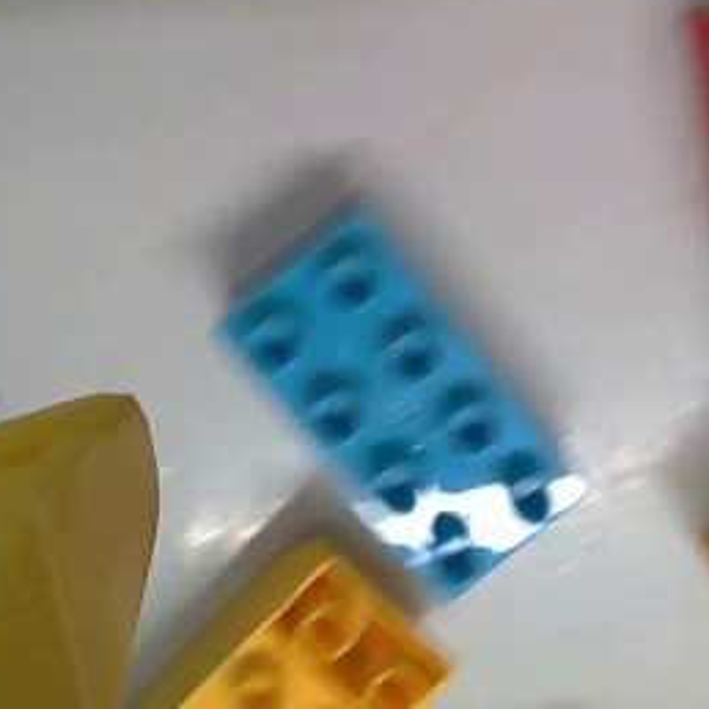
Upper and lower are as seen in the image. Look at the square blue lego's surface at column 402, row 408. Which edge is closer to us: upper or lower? upper
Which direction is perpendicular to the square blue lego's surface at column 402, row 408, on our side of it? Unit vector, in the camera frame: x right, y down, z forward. [0.05, 0.27, -0.96]
